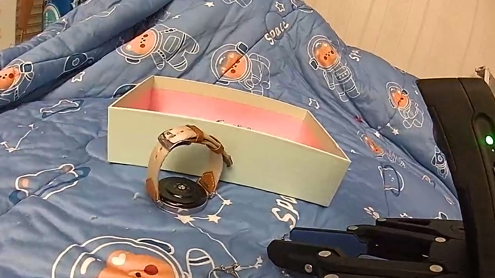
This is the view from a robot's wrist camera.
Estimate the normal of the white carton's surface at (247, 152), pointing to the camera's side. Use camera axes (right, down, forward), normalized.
[0.06, 0.37, -0.93]
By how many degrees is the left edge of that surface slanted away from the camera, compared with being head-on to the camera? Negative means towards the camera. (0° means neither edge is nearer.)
-4
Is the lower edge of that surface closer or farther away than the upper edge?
farther away
